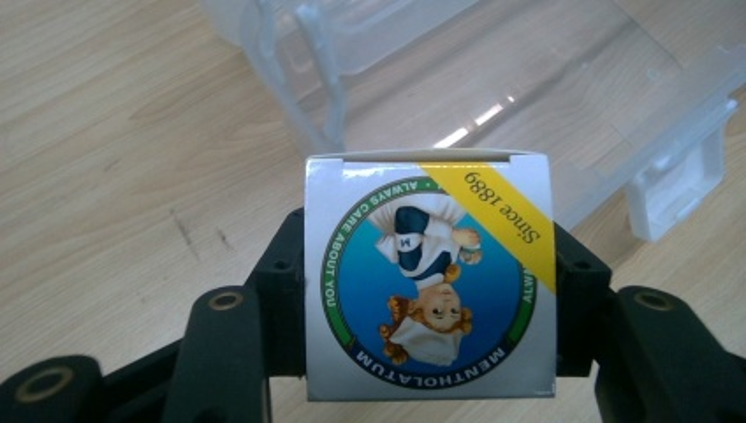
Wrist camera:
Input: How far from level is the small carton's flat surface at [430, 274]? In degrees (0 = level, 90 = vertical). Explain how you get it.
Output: Normal (right, down, forward): [-0.02, -0.05, -1.00]
Up: [0.06, -0.28, -0.96]
Result: 14 degrees
